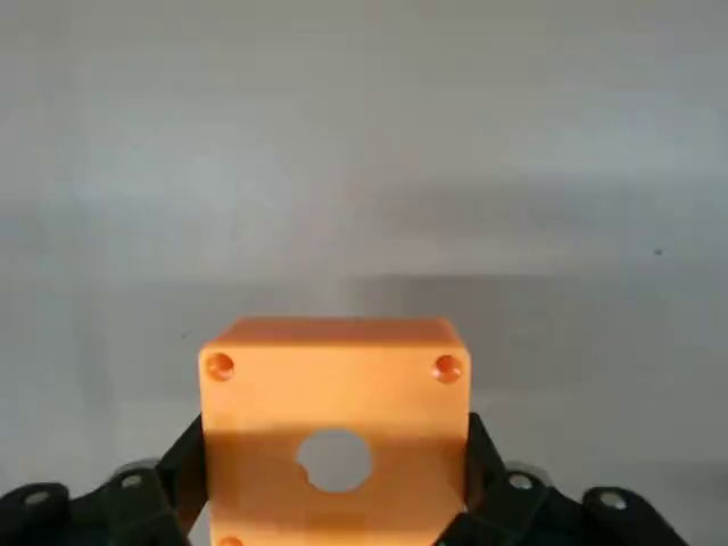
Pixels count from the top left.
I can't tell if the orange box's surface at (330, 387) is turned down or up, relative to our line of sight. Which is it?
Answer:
down
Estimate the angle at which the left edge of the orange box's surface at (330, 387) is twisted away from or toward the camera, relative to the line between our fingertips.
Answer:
0°
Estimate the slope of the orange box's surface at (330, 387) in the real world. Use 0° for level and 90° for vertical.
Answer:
4°
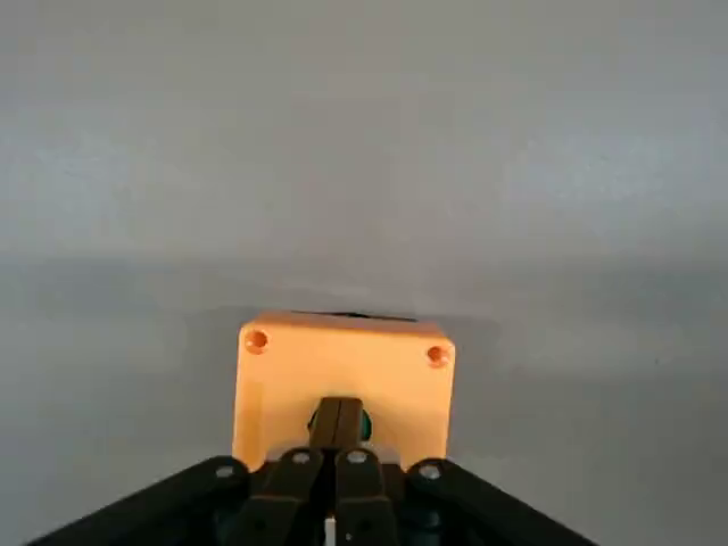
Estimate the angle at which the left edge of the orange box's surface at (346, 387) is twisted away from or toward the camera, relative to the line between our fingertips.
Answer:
3° toward the camera
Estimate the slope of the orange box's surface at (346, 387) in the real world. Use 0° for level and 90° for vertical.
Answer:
6°
